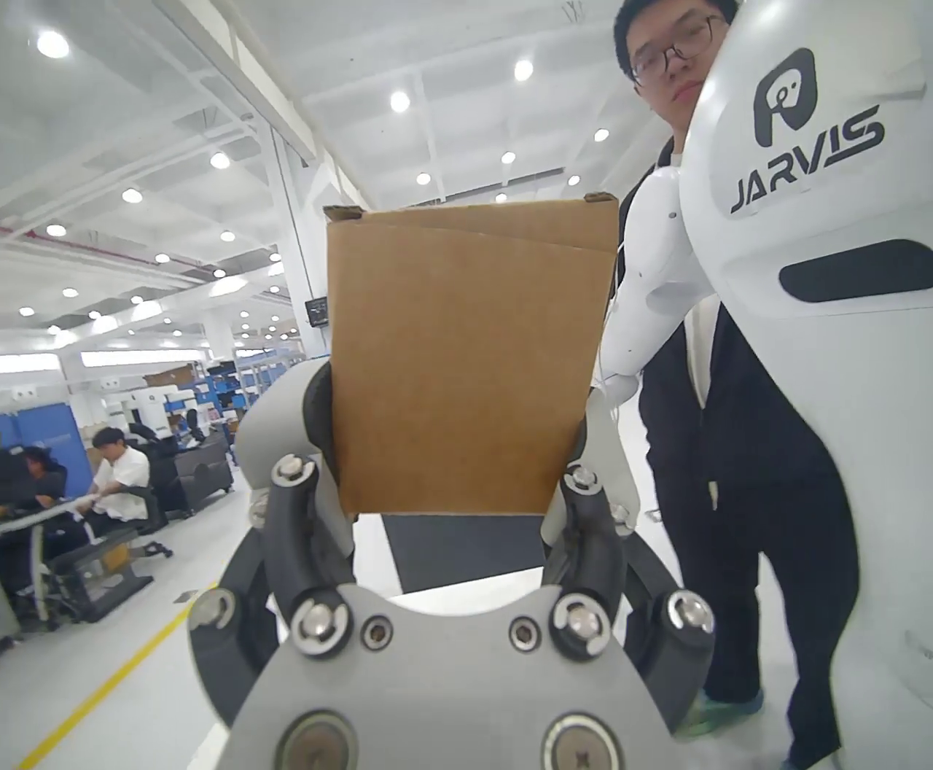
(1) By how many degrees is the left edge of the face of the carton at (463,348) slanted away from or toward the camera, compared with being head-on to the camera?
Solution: 4 deg toward
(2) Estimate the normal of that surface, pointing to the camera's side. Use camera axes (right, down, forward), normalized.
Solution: (0.08, 0.16, -0.98)
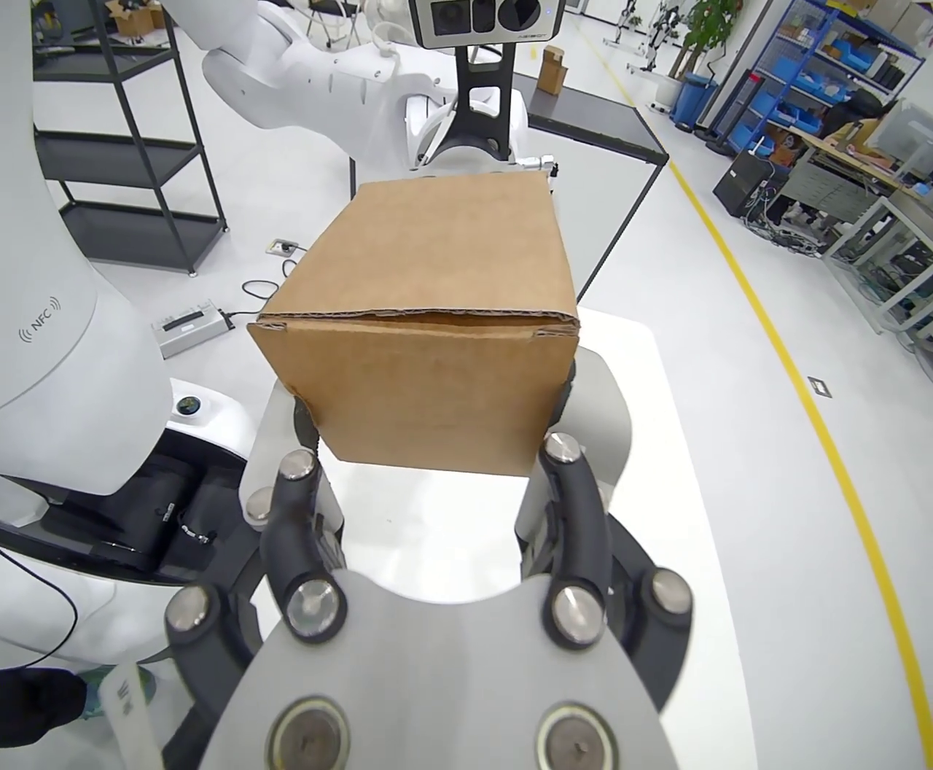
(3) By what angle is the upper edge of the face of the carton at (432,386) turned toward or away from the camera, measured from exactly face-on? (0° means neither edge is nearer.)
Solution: 45 deg toward
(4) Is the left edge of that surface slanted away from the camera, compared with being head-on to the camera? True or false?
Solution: True
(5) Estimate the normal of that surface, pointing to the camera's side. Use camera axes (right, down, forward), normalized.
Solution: (-0.07, 0.70, -0.71)
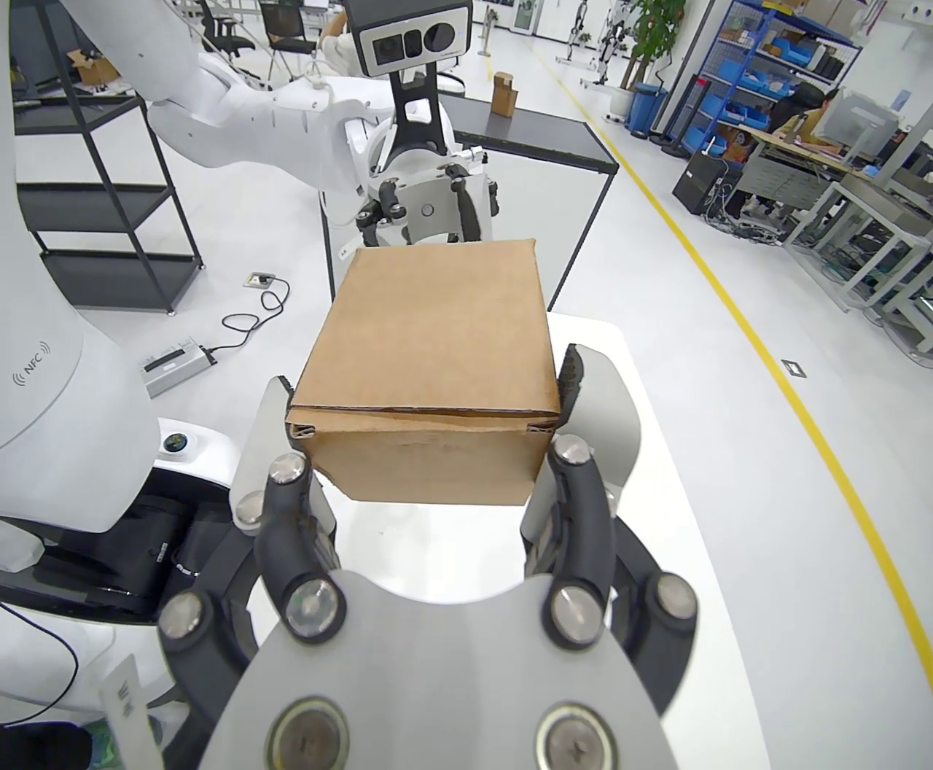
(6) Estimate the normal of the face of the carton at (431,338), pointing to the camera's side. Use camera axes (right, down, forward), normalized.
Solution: (-0.04, -0.61, -0.79)
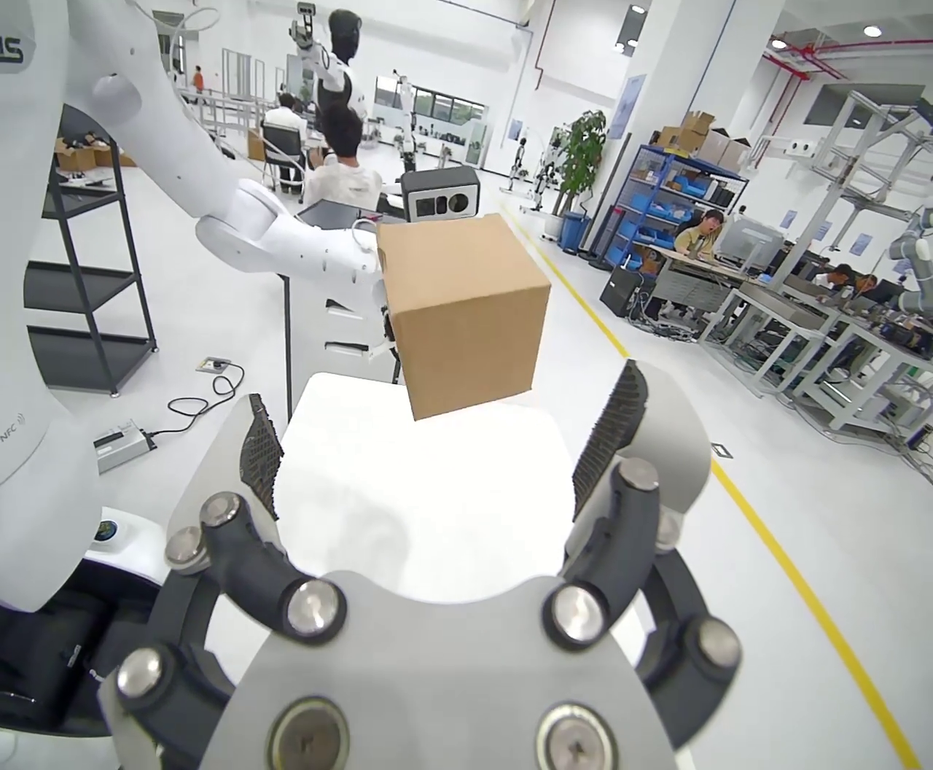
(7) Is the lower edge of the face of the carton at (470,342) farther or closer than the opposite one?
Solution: Farther
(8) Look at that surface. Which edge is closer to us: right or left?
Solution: Left
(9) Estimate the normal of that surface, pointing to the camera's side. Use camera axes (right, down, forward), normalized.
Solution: (0.28, 0.68, -0.68)
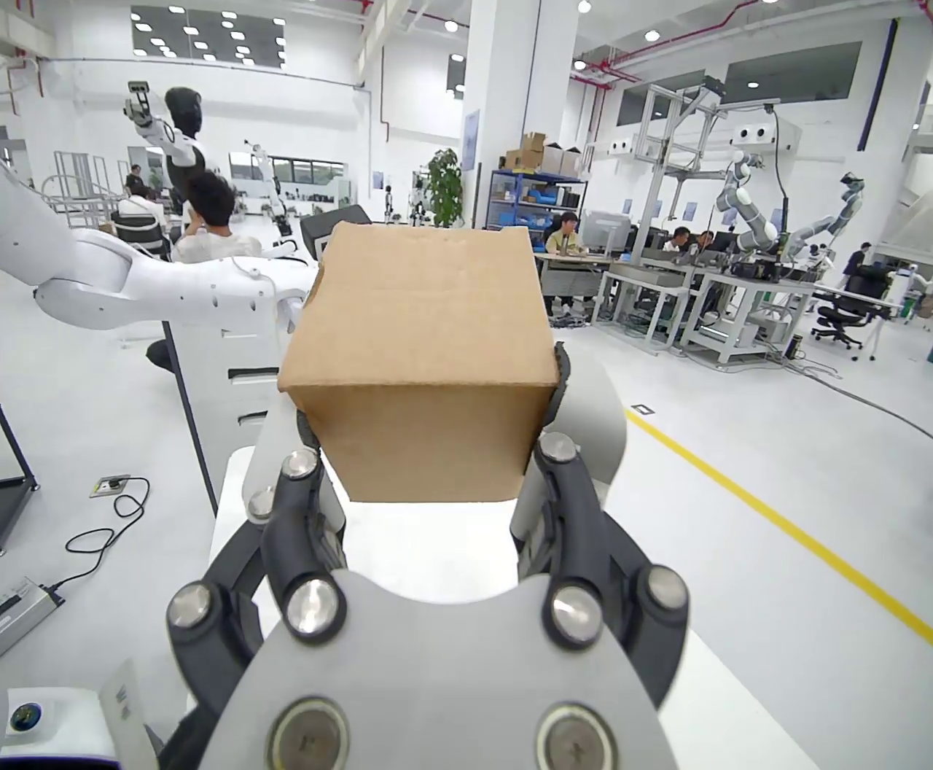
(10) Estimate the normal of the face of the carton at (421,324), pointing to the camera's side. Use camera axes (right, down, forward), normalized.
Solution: (0.05, -0.56, -0.83)
